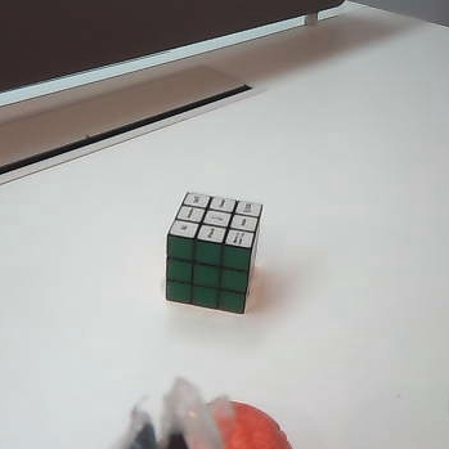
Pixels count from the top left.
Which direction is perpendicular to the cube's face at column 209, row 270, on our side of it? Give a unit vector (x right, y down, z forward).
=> x=-0.17, y=0.54, z=-0.83
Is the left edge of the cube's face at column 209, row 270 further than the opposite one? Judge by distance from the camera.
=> yes
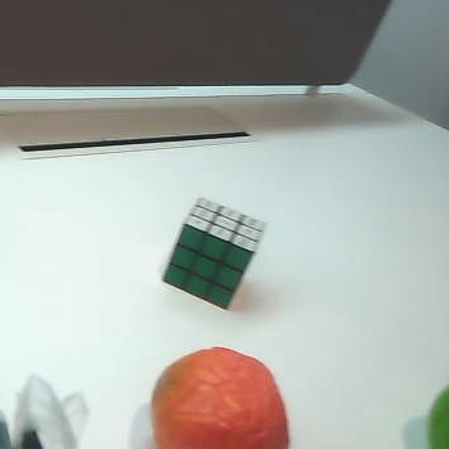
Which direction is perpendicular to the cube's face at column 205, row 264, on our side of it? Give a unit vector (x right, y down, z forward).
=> x=-0.18, y=0.41, z=-0.90
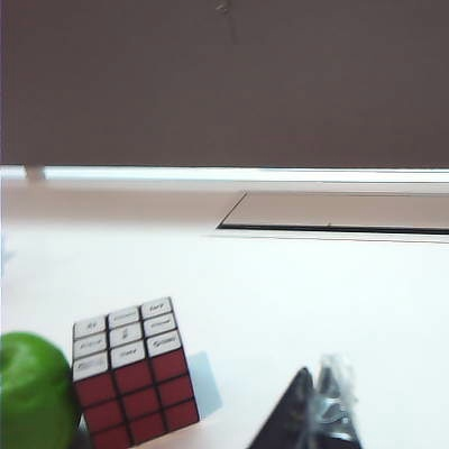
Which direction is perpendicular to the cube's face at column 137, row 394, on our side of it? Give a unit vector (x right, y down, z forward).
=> x=0.20, y=0.41, z=-0.89
